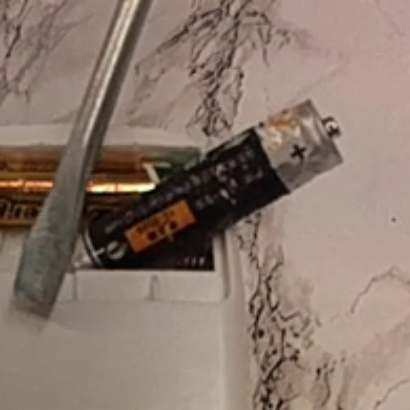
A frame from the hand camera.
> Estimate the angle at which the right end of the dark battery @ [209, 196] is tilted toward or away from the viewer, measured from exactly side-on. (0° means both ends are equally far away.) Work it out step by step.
Ends: right [334, 122]; left [84, 273]
Axis, left to right (right, down, forward): x=0.85, y=-0.52, z=-0.10
Result: Toward by 5°.
